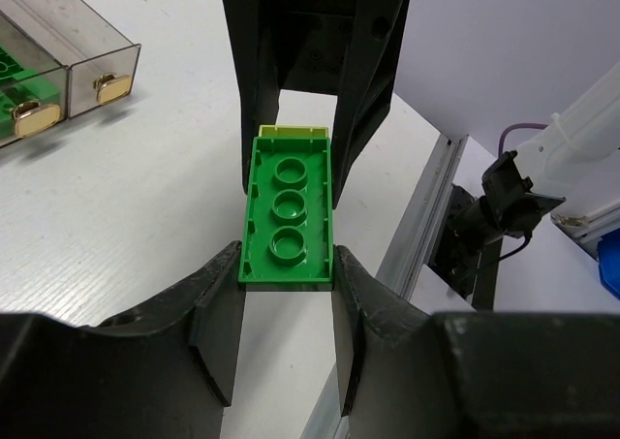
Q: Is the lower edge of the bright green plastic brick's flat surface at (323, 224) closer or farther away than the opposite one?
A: Closer.
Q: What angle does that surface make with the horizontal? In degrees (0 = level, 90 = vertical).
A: 28 degrees.
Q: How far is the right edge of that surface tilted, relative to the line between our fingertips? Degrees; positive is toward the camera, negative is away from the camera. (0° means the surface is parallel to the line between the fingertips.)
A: 0
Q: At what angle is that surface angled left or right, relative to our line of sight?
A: Right by 3 degrees.
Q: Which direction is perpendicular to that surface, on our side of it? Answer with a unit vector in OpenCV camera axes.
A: (0.02, -0.51, -0.86)
